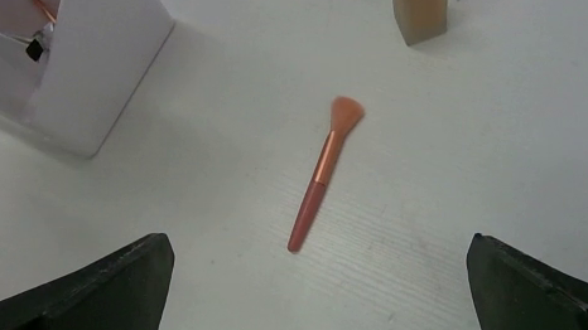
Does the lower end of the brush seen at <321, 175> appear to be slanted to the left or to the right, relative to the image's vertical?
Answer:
To the left.
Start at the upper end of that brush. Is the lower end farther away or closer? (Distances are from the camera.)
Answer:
Closer.
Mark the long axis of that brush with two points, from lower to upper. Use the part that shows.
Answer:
<291, 252> and <352, 99>
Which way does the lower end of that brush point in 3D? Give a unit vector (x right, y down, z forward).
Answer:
(-0.37, 0.90, -0.25)
